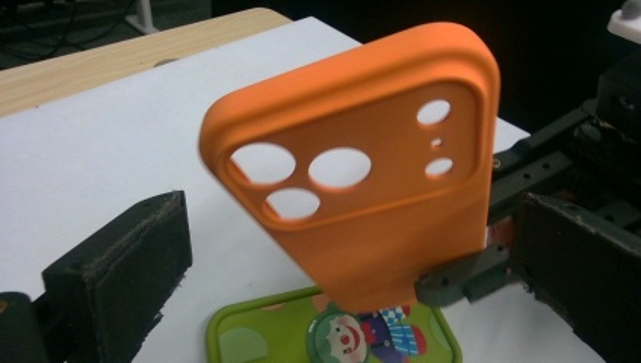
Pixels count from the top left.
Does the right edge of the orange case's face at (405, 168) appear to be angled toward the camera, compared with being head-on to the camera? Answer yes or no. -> no
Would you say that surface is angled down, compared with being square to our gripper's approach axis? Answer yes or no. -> yes
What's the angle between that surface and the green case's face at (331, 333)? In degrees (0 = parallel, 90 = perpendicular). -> 89 deg
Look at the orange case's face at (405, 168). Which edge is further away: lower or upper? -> lower
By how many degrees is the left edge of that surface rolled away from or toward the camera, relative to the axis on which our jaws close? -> 5 deg toward
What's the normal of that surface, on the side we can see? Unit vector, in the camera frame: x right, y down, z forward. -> x=0.08, y=0.75, z=-0.65
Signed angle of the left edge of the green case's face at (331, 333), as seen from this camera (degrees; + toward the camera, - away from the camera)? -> 15
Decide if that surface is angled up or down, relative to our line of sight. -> up
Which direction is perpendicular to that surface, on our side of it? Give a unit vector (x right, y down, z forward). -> x=0.23, y=-0.65, z=-0.73
